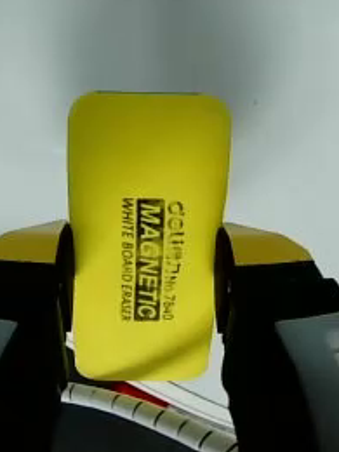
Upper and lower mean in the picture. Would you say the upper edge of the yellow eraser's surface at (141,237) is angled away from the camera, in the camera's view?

no

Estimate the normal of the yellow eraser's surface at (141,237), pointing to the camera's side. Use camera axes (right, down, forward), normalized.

[0.08, 0.34, -0.94]

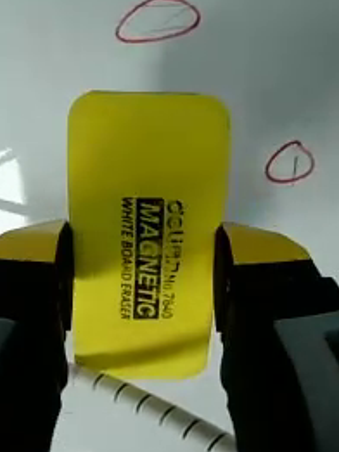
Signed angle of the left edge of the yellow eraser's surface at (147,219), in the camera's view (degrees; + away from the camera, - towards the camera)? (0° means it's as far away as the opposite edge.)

-4

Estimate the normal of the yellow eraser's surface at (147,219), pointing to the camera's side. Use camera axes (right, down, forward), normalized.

[0.12, 0.24, -0.96]

